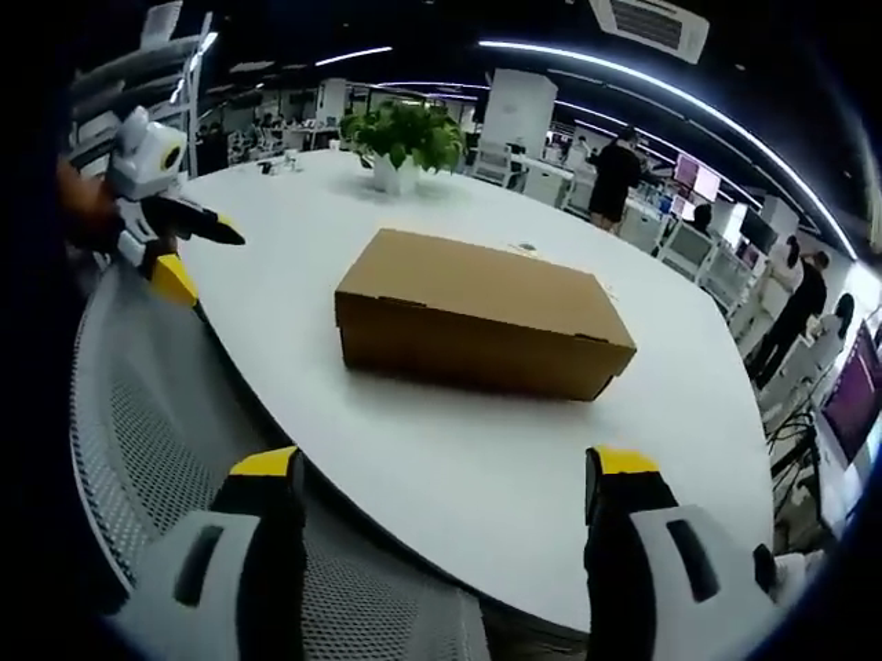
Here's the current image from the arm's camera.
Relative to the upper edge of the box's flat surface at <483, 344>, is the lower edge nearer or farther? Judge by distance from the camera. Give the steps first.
Normal (right, down, forward): x=-0.10, y=0.66, z=-0.75
Result: Farther.

